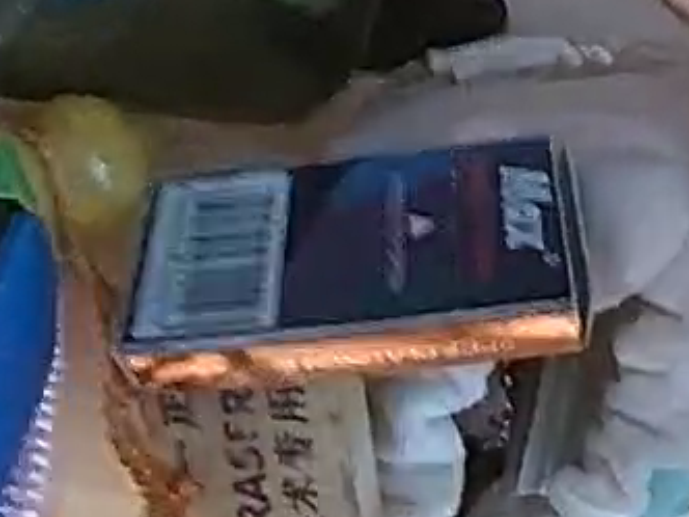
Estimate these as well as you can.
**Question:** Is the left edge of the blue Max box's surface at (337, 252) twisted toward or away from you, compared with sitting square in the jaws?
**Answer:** Away from me

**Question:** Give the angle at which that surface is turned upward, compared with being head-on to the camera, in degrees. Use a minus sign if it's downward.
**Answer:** 40

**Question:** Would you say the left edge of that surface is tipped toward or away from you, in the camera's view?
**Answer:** Away from me

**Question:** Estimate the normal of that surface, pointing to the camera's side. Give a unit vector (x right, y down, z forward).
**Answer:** x=-0.19, y=-0.62, z=-0.76

